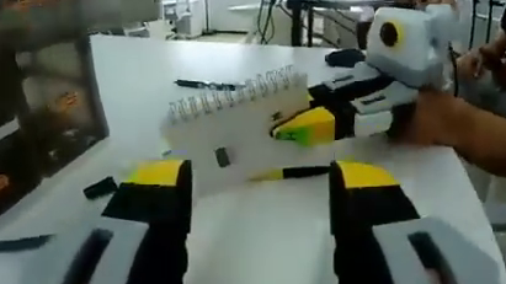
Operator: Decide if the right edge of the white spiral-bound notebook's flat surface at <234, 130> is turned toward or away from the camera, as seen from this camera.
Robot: away from the camera
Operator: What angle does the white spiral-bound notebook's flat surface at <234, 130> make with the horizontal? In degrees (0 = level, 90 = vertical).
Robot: 89°
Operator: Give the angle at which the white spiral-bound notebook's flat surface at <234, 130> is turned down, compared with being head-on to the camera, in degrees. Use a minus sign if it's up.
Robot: 32
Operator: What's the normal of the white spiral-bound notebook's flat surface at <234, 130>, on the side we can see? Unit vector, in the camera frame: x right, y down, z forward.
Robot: [0.31, 0.55, -0.78]
